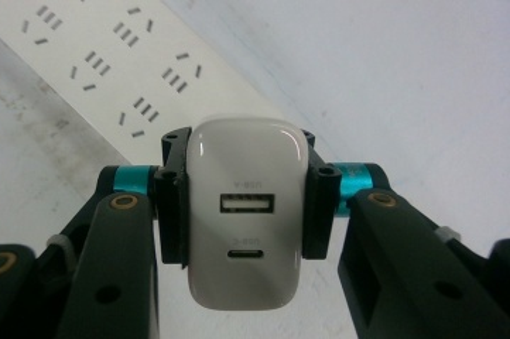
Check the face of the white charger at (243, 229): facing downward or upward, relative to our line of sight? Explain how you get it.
Normal (right, down, forward): (0.12, 0.17, -0.98)
Result: downward
